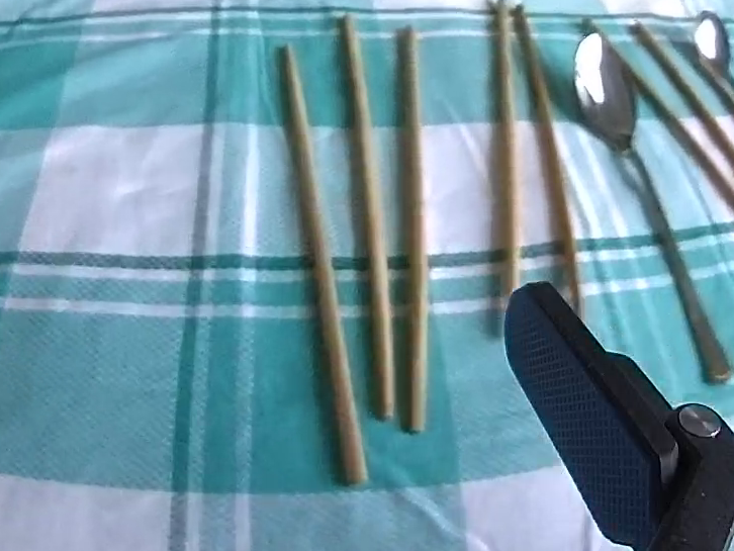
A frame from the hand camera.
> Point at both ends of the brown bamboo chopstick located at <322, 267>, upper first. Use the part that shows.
<283, 47> and <355, 485>
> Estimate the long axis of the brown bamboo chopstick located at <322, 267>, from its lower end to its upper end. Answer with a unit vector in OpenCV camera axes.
(-0.19, -0.86, 0.48)
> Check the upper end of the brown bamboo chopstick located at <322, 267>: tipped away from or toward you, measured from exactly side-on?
away from me
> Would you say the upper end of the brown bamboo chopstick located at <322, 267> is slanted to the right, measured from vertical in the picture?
no
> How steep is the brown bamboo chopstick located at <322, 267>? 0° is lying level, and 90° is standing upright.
1°
